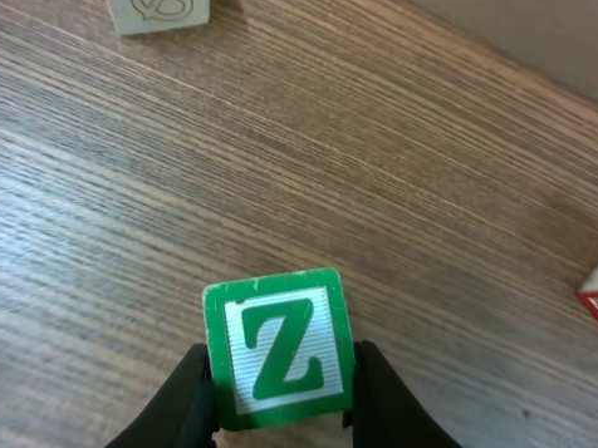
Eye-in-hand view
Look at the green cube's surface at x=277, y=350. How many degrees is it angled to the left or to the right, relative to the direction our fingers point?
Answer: to the right by 9 deg
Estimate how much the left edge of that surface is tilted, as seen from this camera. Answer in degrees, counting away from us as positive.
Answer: -7
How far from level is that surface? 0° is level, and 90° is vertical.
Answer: 3 deg
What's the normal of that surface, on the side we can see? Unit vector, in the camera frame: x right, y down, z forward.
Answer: [0.17, -0.22, -0.96]
